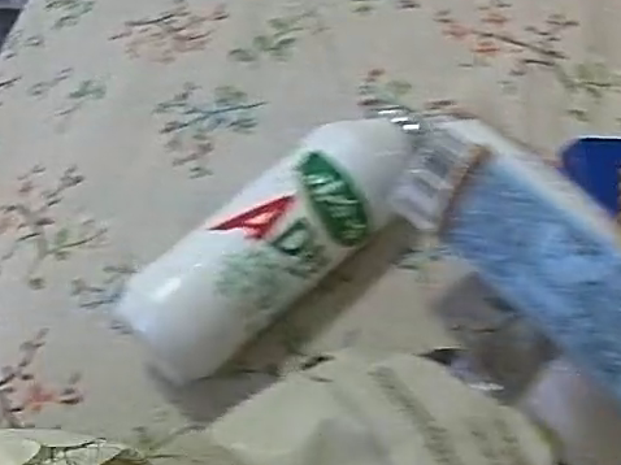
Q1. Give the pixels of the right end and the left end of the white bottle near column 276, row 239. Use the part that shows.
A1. column 408, row 125 and column 145, row 354

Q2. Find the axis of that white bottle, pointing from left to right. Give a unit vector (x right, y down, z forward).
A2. x=0.71, y=-0.63, z=0.32

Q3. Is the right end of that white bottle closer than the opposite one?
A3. No.

